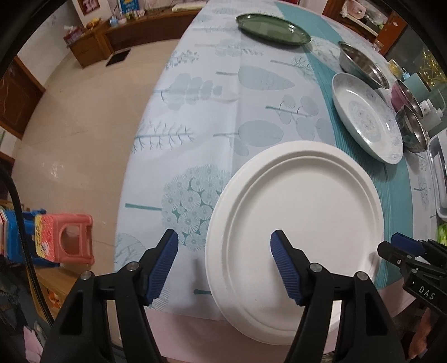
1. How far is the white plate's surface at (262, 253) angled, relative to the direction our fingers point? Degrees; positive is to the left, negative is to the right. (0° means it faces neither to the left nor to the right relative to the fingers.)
7
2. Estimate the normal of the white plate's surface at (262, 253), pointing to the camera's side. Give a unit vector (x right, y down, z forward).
(-0.08, -0.23, -0.97)
